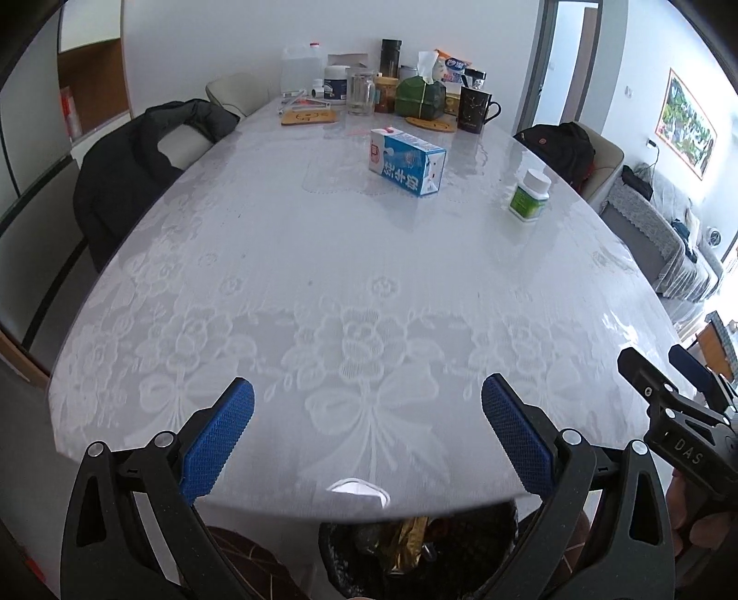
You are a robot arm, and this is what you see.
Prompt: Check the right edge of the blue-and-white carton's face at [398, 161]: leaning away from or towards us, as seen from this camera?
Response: Towards us.

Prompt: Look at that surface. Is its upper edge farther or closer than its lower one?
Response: Closer.

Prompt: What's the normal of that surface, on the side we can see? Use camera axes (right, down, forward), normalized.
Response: (-0.78, 0.43, -0.45)

